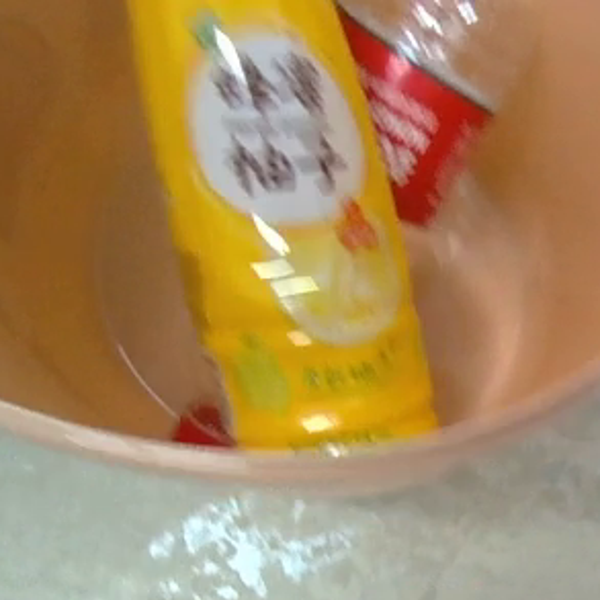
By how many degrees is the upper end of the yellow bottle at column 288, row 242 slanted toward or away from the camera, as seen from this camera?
0°
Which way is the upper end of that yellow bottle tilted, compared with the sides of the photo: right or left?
Left
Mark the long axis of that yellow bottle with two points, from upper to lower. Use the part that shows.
column 240, row 0 and column 331, row 451
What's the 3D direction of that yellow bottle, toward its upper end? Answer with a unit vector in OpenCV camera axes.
x=-0.14, y=-0.99, z=-0.05
